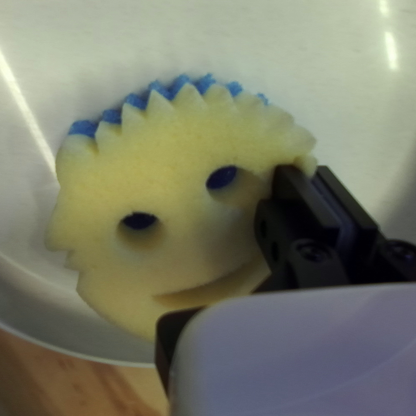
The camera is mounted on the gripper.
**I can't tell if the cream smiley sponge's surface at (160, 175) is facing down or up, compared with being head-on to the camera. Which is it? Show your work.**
Normal (right, down, forward): x=0.13, y=0.44, z=-0.89
Result: Down.

